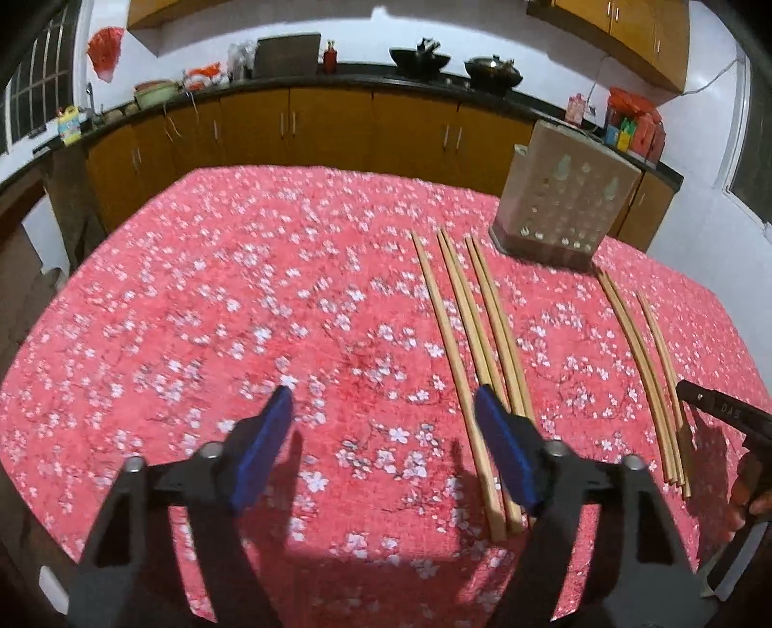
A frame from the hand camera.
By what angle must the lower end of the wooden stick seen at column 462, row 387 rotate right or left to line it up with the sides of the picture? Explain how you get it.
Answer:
Ends: lower column 498, row 542; upper column 413, row 231
Result: Turn it 15 degrees left.
